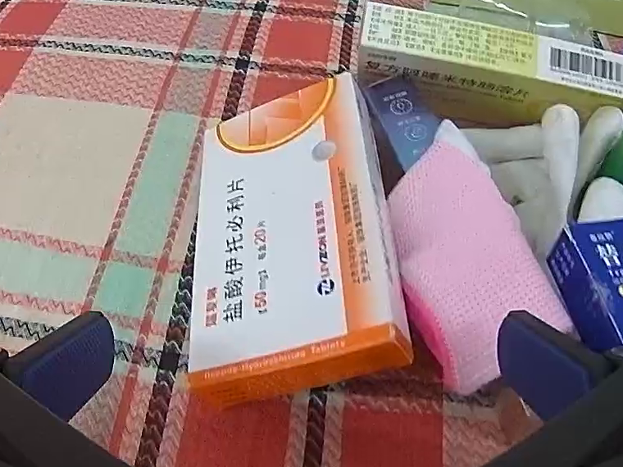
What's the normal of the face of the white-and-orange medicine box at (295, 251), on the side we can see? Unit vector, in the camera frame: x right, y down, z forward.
[-0.40, -0.52, -0.75]
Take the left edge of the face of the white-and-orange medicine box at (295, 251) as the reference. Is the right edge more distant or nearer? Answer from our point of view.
nearer
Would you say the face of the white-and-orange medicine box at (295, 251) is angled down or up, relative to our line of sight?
up
